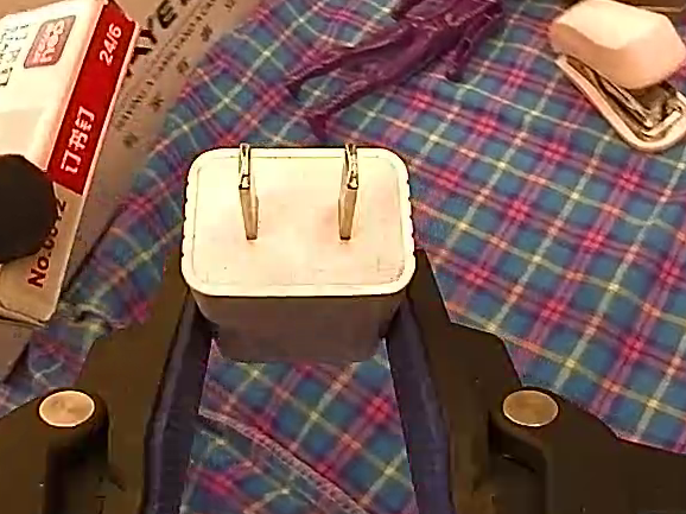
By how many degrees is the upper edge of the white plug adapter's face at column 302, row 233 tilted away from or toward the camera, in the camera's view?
26° away
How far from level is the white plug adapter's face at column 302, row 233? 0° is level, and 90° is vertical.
19°
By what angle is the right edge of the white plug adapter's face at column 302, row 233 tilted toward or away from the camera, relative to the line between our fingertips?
2° toward
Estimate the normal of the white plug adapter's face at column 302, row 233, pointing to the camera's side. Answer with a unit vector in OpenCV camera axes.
[0.03, -0.41, -0.91]
